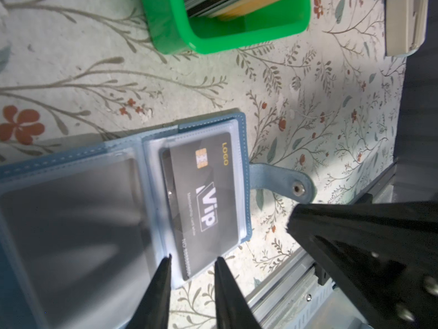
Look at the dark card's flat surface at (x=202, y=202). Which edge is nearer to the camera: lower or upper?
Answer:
the upper edge
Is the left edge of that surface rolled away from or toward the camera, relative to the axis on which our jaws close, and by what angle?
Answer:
32° toward the camera
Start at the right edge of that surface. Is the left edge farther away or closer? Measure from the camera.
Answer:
closer
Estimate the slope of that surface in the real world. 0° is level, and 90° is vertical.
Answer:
0°
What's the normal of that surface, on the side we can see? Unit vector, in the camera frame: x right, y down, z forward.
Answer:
(0.65, 0.17, -0.74)
